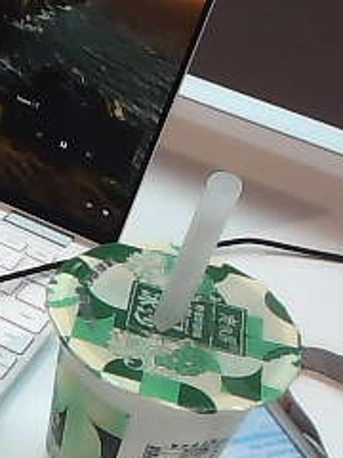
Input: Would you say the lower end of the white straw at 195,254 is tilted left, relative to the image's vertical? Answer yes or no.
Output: Yes
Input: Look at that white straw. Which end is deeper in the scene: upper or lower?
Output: Lower
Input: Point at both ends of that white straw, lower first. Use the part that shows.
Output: 161,332 and 230,173
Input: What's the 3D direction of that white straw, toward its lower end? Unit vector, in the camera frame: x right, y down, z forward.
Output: (-0.25, 0.69, 0.67)
